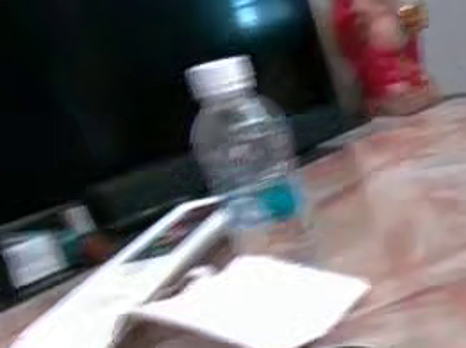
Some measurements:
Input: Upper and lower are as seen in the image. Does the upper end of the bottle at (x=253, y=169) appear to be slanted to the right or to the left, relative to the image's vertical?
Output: Left
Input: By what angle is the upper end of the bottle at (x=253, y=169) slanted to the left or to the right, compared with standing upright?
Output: 1 degree right
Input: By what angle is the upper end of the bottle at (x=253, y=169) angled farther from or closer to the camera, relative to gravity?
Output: 12 degrees farther
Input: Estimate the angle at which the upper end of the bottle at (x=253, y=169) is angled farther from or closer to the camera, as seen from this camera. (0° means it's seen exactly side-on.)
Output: 2 degrees farther
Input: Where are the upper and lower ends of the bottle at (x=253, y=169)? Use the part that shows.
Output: (x=217, y=60) and (x=285, y=268)
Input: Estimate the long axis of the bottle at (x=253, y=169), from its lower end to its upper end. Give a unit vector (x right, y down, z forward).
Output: (-0.27, -0.96, 0.04)
